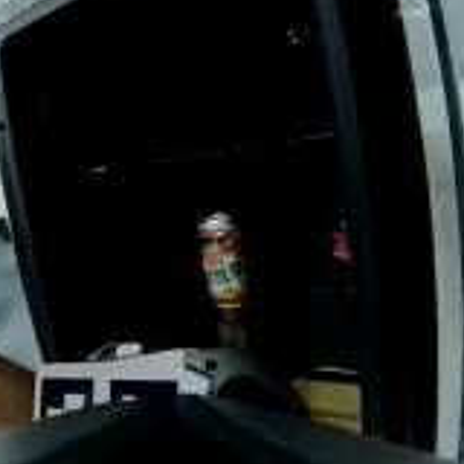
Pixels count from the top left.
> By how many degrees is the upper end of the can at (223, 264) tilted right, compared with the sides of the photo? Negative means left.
-9
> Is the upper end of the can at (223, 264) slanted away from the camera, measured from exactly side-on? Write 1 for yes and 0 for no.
0
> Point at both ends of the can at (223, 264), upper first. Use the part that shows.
(215, 213) and (231, 315)
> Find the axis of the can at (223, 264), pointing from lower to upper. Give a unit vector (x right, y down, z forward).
(-0.14, -0.94, -0.30)
